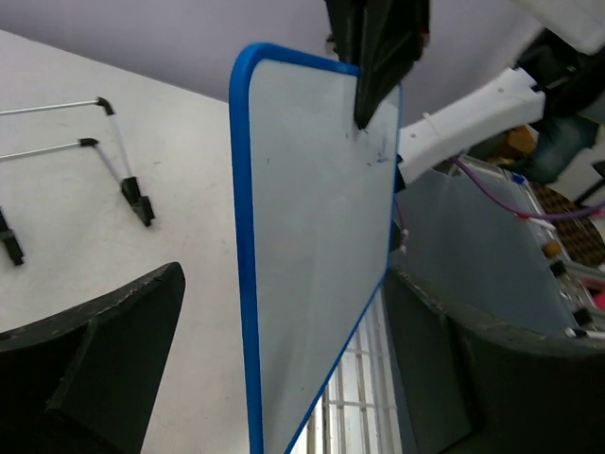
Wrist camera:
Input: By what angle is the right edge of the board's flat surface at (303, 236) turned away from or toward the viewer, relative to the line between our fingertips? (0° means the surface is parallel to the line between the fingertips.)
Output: Away by 65 degrees.
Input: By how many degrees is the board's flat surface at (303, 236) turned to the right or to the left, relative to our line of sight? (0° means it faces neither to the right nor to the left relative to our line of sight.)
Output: Right by 67 degrees.
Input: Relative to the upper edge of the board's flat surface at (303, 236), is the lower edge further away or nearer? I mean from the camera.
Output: Further away.
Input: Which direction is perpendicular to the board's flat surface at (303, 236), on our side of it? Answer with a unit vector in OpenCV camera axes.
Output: (0.91, 0.13, -0.39)
